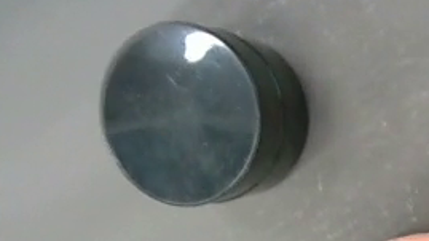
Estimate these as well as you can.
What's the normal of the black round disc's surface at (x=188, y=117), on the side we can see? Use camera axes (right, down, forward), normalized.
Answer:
x=-0.45, y=0.00, z=-0.90
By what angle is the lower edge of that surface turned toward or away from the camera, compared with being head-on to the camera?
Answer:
0 degrees
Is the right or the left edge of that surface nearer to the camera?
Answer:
the right edge
